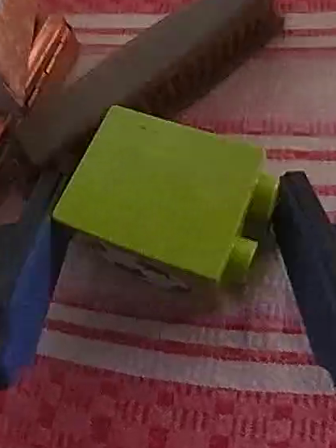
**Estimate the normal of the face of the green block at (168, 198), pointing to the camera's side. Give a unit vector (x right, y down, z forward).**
[-0.12, -0.31, -0.94]

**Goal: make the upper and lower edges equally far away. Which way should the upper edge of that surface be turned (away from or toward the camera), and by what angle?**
Turn it toward the camera by 21°.

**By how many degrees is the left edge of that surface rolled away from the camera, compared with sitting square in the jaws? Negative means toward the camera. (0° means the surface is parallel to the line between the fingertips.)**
7

